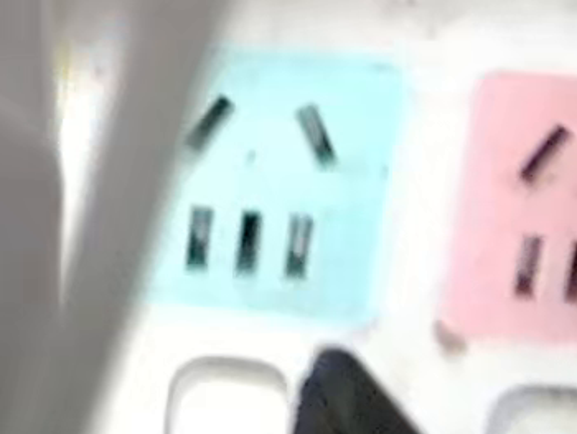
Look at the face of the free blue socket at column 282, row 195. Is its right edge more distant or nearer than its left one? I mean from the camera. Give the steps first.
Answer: Normal (right, down, forward): [0.23, 0.50, -0.83]
Result: more distant
